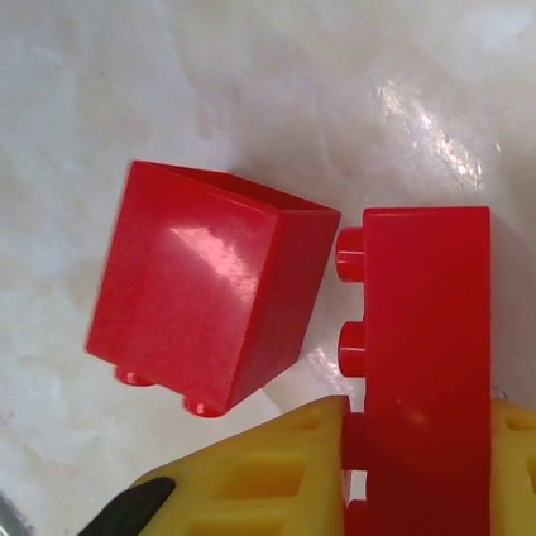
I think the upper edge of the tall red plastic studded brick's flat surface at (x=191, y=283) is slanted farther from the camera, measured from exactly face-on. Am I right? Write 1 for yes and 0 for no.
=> 0
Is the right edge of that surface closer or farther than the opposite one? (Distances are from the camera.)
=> Closer.
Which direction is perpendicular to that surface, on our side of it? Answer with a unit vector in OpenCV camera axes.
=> [-0.45, 0.10, -0.89]
